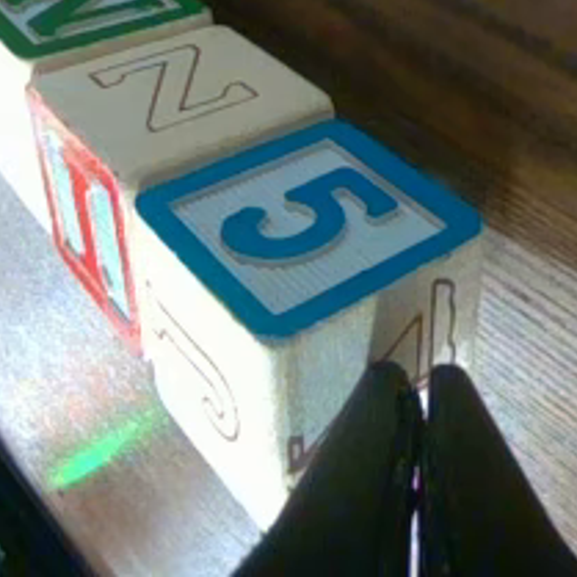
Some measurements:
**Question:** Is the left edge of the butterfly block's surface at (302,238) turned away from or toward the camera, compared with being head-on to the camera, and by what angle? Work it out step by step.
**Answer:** Normal (right, down, forward): x=-0.07, y=-0.69, z=-0.72
Result: 5° away.

